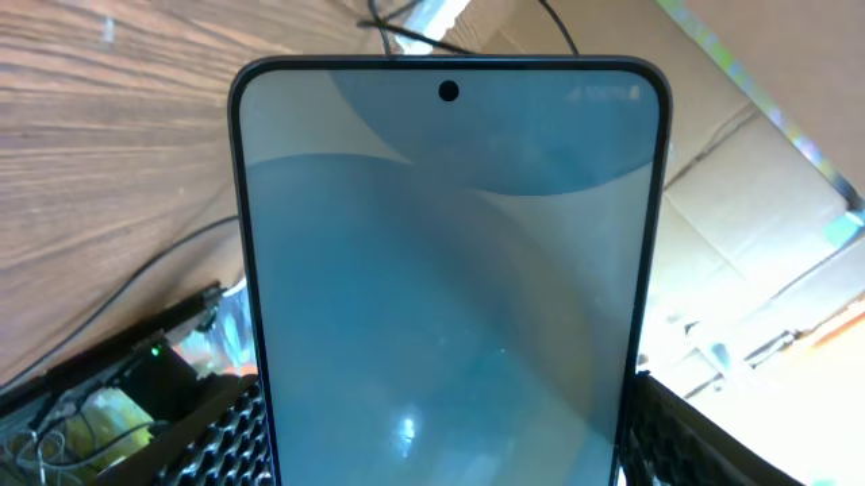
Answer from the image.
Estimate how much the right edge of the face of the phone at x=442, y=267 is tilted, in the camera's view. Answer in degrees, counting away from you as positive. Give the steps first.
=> Normal (right, down, forward): x=-0.03, y=0.30, z=-0.95
Result: -1
